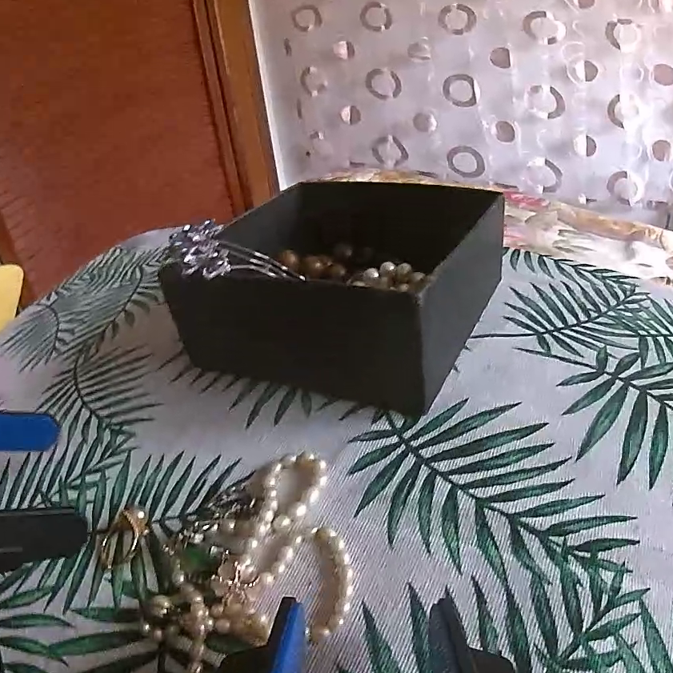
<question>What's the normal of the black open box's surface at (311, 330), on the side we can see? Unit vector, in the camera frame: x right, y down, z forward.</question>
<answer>(-0.46, 0.55, -0.70)</answer>
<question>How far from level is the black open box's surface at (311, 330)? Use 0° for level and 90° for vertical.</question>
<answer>89°</answer>
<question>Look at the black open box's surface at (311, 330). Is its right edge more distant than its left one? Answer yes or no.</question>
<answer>No</answer>
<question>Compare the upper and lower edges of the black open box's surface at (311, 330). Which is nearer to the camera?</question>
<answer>Upper</answer>
